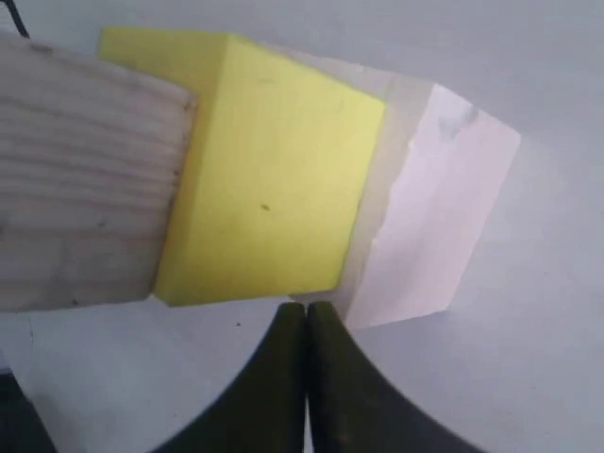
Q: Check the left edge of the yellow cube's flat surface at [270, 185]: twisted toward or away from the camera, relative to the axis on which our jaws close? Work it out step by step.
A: Normal (right, down, forward): (0.70, 0.29, -0.66)
Line between the fingertips: (1.00, 0.02, 0.02)
Result: toward the camera
